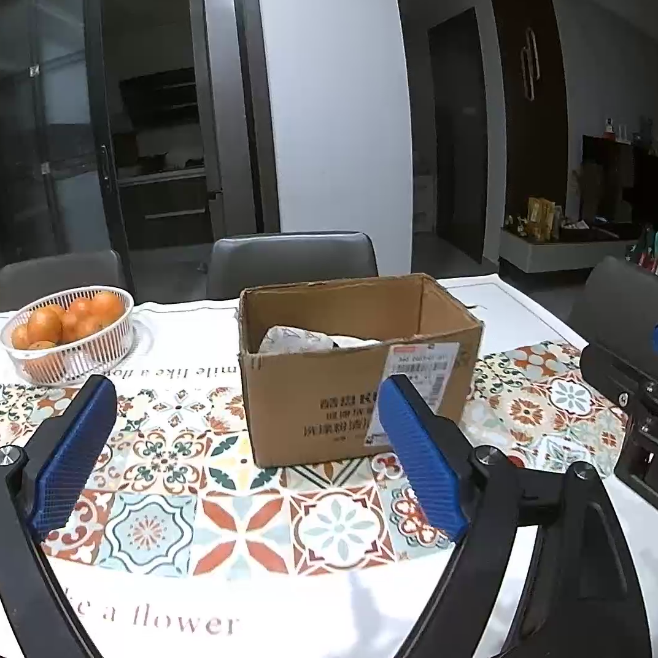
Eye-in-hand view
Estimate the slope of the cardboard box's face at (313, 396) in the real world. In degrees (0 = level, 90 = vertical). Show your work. Normal (right, down, forward): (0.19, 0.50, -0.85)
Up: (0.00, -0.87, -0.50)
Result: 89°
